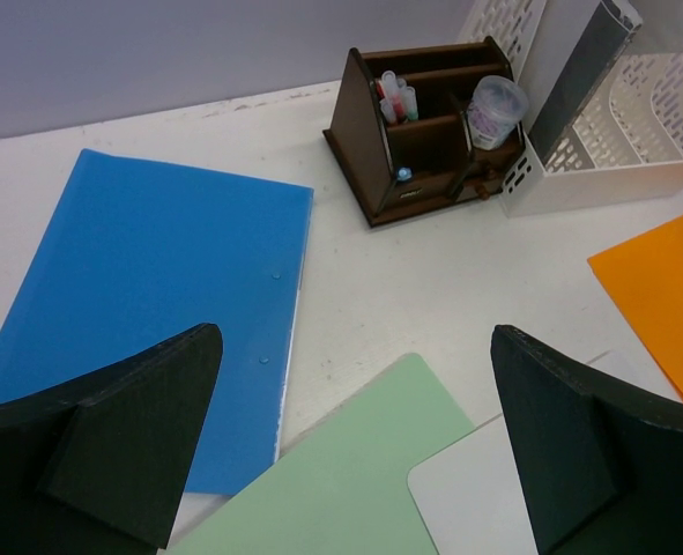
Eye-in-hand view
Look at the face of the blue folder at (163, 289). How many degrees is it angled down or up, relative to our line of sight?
up by 25 degrees
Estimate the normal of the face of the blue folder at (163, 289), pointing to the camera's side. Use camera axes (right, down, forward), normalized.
[0.16, -0.43, -0.89]
